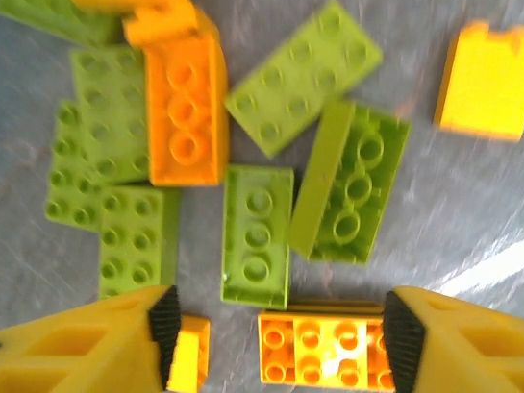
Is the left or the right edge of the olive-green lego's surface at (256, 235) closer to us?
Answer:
Right
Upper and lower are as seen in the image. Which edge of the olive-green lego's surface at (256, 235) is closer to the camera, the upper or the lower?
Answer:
Upper
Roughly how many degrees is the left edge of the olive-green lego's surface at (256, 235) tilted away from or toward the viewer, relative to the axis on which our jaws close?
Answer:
9° away
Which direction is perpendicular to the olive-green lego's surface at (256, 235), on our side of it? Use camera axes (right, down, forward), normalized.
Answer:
x=-0.21, y=0.18, z=-0.96
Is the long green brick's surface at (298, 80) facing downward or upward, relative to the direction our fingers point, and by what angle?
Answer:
22° up
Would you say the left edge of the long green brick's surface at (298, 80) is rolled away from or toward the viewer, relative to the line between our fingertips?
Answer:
Away
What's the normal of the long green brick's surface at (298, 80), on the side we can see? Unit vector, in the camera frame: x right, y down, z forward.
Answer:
x=-0.21, y=0.14, z=-0.97
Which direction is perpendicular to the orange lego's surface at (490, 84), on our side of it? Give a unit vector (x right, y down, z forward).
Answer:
x=-0.22, y=0.15, z=-0.96
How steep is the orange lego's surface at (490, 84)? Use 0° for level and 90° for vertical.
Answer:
0°
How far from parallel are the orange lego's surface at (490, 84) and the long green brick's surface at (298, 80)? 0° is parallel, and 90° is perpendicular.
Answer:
1°
